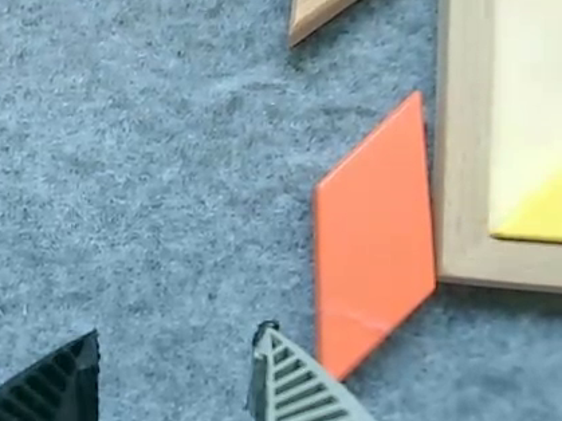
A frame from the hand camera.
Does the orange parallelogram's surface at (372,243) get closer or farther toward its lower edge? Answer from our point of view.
closer
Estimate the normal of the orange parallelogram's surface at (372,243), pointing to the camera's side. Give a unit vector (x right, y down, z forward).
(0.05, -0.29, -0.96)
